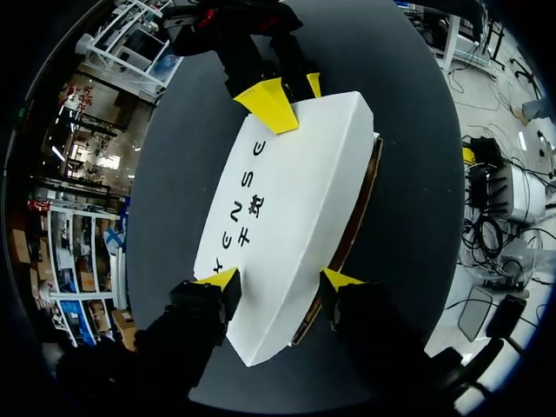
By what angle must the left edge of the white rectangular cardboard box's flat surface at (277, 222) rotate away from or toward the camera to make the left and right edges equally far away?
Turn it 42° toward the camera.
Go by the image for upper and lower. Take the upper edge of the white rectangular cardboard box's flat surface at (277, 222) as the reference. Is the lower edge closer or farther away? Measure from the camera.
Closer.
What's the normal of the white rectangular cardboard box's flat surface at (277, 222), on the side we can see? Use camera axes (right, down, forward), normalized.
x=-0.66, y=-0.17, z=-0.73
